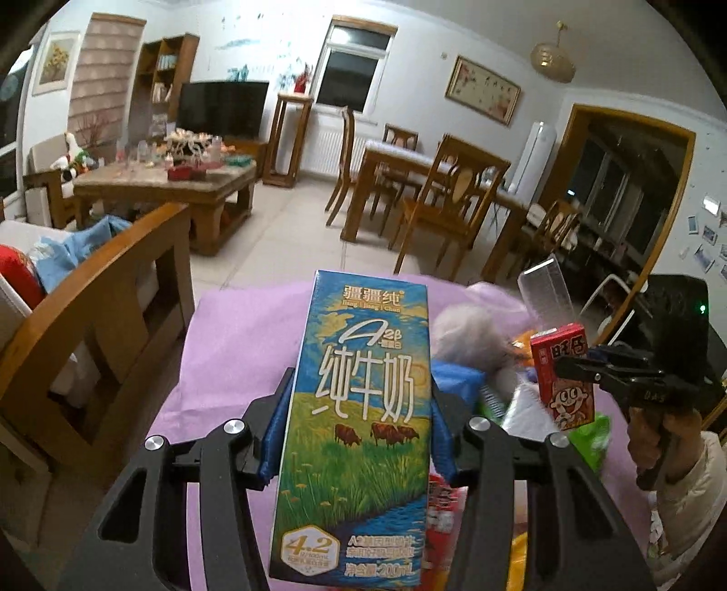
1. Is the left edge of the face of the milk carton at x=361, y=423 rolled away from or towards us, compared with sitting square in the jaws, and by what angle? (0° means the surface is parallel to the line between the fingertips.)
3° towards us
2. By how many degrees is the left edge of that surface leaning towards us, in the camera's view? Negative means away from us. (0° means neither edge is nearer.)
5
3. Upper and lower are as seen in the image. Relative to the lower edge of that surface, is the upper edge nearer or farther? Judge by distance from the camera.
Farther
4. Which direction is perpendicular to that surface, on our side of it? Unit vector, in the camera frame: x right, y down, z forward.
x=0.08, y=-0.62, z=-0.78
